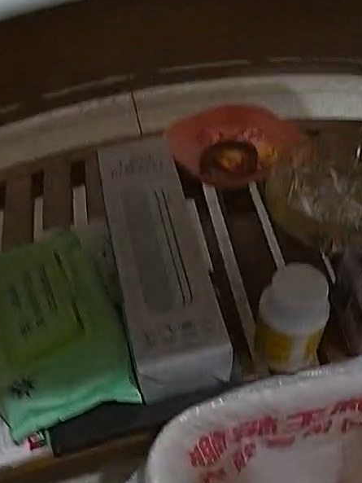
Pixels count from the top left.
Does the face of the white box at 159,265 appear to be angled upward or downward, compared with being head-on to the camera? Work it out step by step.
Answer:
Normal (right, down, forward): [-0.02, -0.68, -0.74]
Result: Upward
